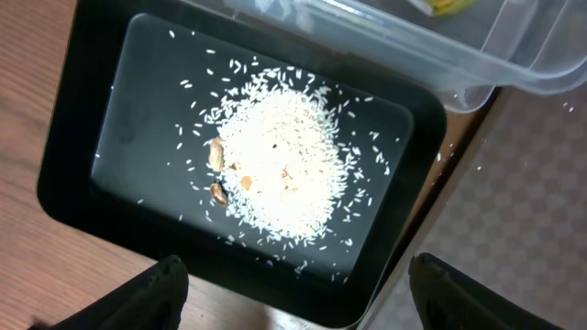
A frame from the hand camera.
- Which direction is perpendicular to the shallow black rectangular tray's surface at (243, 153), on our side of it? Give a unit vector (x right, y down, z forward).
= x=-0.10, y=0.14, z=-0.99
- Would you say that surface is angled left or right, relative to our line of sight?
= Left.
